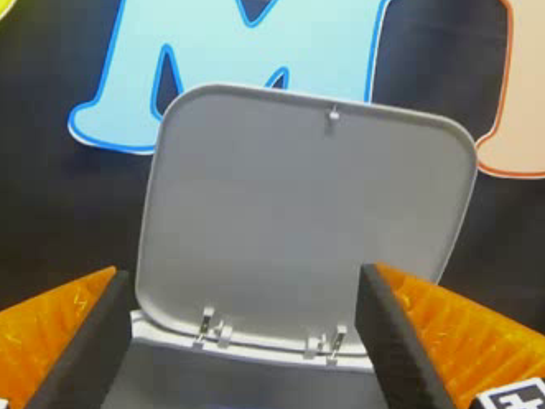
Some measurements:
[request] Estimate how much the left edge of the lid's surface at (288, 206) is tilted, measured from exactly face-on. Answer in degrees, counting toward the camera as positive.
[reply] 3
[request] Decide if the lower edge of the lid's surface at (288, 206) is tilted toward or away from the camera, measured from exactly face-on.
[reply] Away.
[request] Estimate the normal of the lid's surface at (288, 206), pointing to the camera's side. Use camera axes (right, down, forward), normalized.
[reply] (0.02, 0.39, -0.92)
